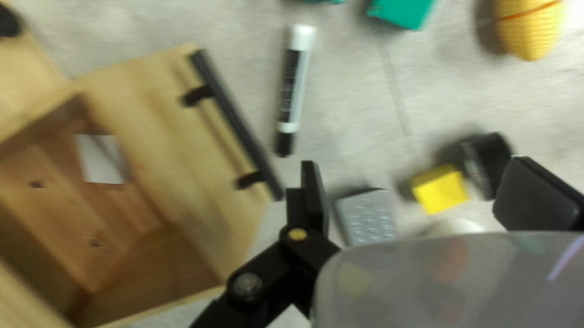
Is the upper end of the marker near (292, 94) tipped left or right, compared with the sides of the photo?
Right
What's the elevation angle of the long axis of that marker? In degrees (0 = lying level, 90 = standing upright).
1 degree
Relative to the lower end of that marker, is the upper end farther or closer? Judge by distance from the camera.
Closer
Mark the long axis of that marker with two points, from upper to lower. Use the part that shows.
(302, 24) and (283, 157)
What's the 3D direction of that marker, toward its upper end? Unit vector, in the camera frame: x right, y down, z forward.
(0.14, -0.88, -0.45)
